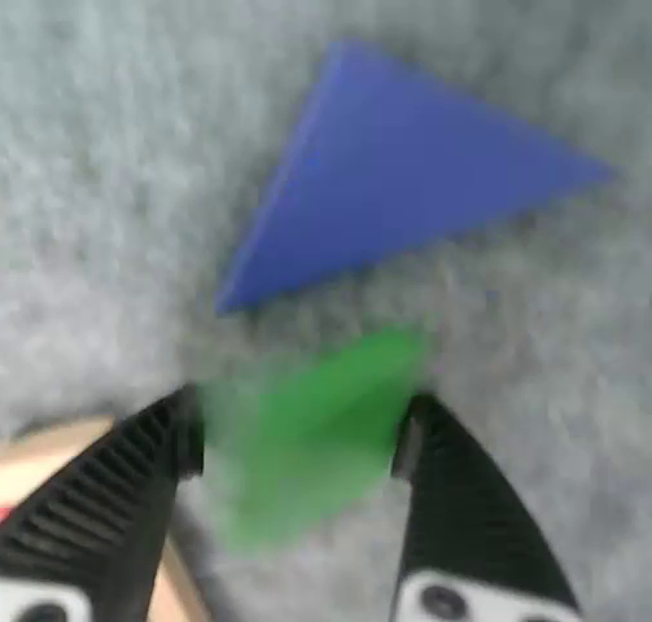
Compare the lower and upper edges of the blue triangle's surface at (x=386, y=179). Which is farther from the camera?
the lower edge
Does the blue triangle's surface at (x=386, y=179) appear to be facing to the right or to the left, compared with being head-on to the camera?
to the right
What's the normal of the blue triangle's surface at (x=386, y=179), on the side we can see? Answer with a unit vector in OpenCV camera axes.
(0.09, 0.45, -0.89)
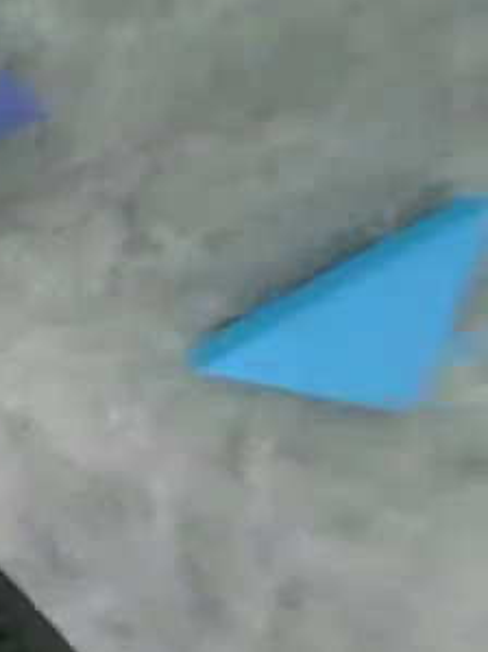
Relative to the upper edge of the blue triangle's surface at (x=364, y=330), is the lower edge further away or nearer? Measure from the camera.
further away
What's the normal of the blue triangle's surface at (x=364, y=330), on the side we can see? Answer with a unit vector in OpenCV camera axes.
(0.35, 0.38, -0.86)
